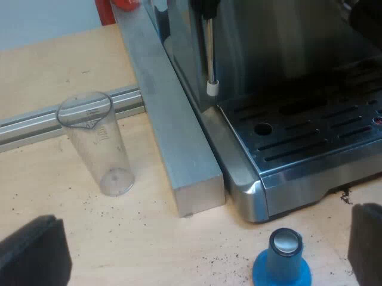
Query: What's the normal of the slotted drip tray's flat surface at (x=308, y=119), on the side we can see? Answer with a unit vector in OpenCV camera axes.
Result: (-0.10, -0.70, -0.71)
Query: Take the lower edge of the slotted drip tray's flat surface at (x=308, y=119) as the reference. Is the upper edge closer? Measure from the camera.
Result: Nope.
